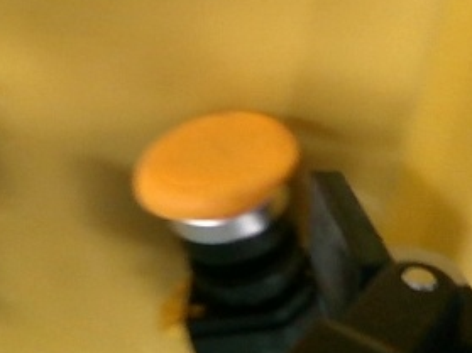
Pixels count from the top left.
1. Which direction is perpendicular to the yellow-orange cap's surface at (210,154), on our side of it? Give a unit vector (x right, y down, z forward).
(-0.07, -0.72, -0.69)
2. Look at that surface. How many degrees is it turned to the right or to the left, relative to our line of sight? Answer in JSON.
{"direction": "left", "degrees": 7}
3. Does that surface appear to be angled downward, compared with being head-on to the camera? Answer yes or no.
no
